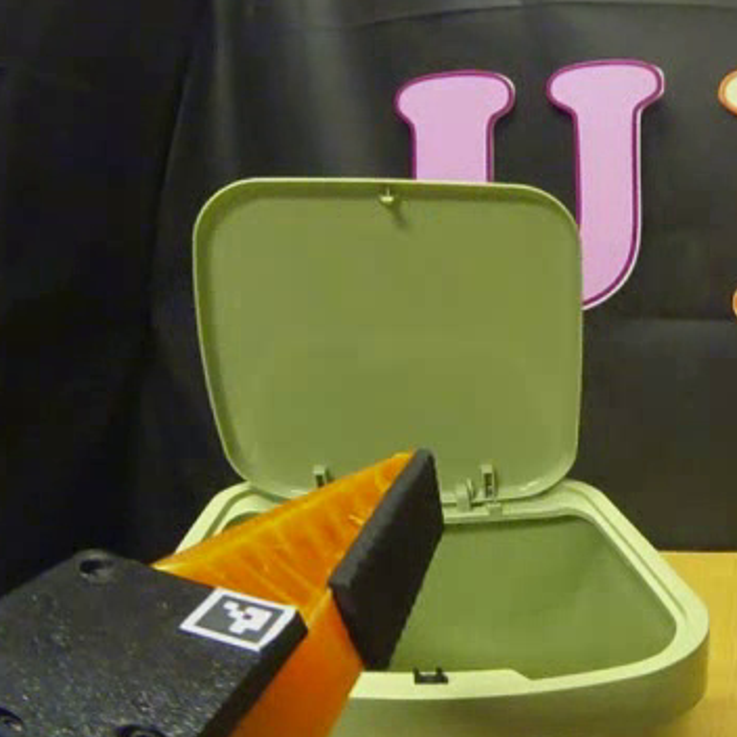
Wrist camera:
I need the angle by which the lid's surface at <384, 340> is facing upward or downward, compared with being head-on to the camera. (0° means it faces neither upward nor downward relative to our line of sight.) 19° down
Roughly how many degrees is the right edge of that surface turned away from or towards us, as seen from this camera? 1° away
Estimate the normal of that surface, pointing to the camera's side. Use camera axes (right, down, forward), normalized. x=-0.01, y=0.37, z=-0.93
